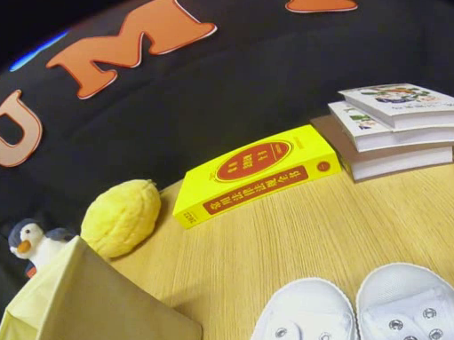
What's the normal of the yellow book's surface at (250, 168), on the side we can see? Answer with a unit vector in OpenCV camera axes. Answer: (-0.48, -0.80, -0.36)
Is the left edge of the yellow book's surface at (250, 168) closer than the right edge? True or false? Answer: false
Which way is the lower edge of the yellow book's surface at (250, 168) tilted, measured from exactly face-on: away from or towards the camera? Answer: towards
